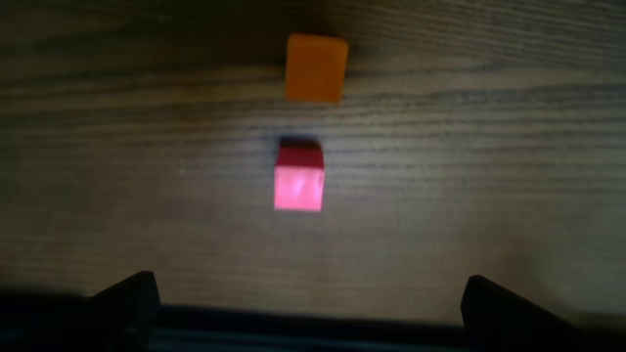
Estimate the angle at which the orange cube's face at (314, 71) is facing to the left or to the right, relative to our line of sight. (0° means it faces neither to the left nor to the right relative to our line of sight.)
1 degree to the right
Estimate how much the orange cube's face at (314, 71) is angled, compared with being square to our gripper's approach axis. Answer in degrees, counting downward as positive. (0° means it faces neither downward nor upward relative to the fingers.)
5
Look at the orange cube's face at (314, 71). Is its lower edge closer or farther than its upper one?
Farther
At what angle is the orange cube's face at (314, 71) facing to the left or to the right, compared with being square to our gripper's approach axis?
3 degrees to the right
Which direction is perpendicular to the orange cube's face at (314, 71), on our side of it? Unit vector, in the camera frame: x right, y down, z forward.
x=0.02, y=0.52, z=-0.86
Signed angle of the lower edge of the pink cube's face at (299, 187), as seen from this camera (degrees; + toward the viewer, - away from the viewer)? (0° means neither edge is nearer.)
-28
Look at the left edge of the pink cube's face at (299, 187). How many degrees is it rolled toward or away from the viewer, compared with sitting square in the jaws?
4 degrees toward the viewer
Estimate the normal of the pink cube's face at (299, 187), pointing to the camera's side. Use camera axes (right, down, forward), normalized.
x=0.03, y=0.44, z=-0.90
